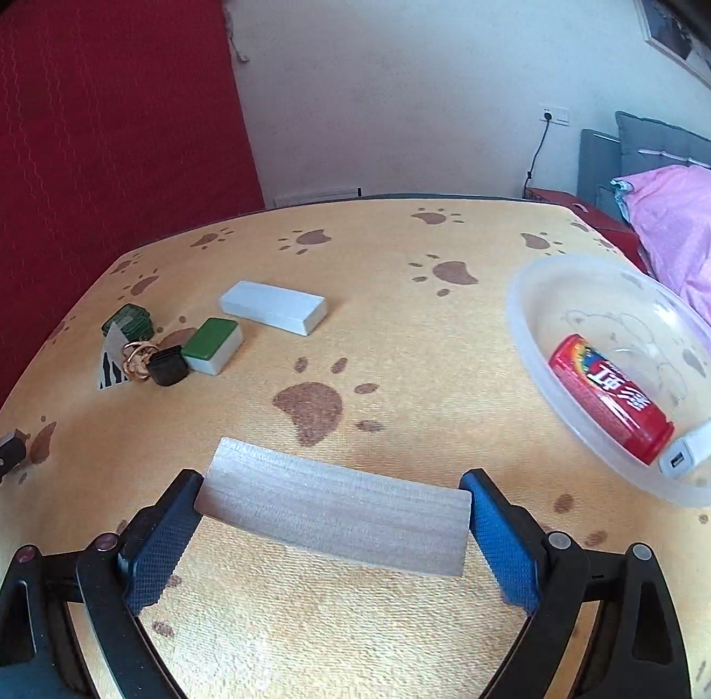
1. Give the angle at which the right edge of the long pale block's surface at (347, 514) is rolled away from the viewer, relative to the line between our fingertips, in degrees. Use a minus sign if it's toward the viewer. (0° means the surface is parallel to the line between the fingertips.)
-4
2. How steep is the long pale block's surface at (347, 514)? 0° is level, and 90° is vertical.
13°
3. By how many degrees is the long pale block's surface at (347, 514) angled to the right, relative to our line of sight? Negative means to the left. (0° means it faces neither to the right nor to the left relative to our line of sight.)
-1
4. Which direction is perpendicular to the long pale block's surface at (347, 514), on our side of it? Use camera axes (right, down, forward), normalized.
(-0.01, -0.58, -0.81)
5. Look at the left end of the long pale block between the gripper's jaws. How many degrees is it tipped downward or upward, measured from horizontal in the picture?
14° up
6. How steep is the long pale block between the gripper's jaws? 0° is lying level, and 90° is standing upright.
7°
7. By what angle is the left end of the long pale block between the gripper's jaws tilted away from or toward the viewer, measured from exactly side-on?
6° away
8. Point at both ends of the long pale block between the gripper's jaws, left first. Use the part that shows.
(204, 473) and (470, 537)
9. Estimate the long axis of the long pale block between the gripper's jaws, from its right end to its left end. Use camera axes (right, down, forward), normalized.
(-0.98, -0.17, 0.13)
